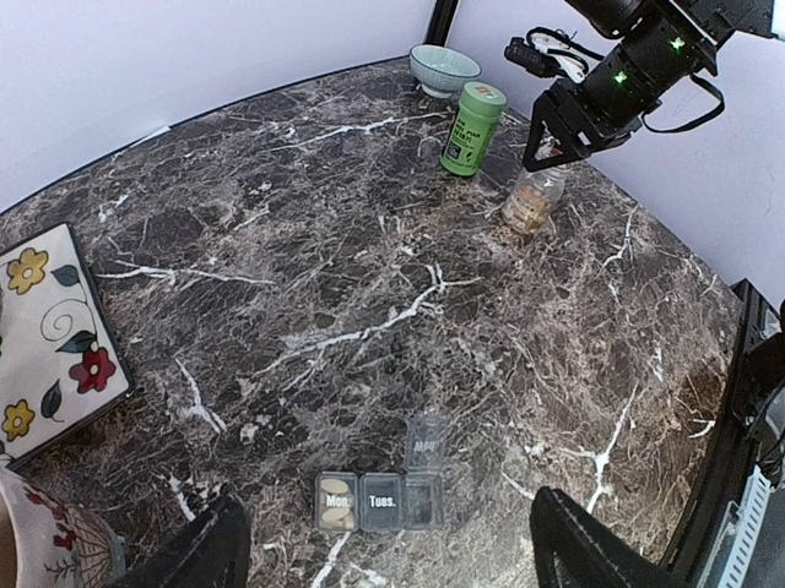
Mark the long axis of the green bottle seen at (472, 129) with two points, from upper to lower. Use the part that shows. (488, 85) and (455, 173)
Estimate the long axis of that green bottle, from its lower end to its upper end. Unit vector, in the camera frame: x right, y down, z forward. [0.20, -0.58, -0.79]
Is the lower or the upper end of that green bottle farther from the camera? Lower.
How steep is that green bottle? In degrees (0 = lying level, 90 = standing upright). 89°.
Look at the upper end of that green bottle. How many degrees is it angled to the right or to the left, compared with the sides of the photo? 21° right.
